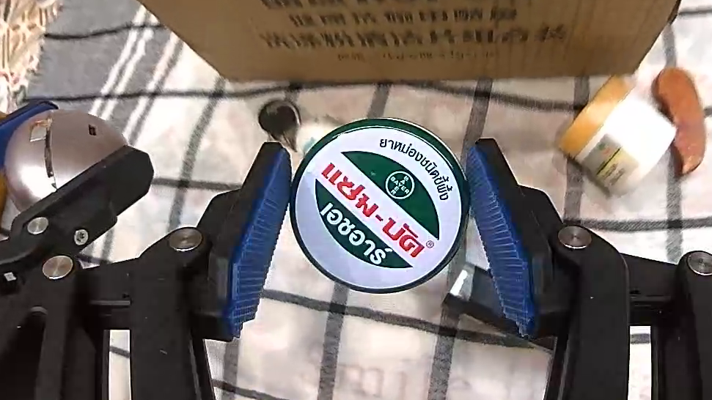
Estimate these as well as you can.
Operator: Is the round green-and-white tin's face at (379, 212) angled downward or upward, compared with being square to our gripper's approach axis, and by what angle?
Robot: 29° up.
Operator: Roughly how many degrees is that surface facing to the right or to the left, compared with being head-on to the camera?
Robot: 5° left.
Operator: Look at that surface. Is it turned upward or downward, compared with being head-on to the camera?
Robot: Down.
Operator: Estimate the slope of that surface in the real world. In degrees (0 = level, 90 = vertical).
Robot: 18°.
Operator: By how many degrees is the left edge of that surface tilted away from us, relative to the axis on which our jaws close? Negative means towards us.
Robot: 6
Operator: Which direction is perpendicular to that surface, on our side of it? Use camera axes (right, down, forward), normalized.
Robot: (-0.14, 0.11, -0.98)
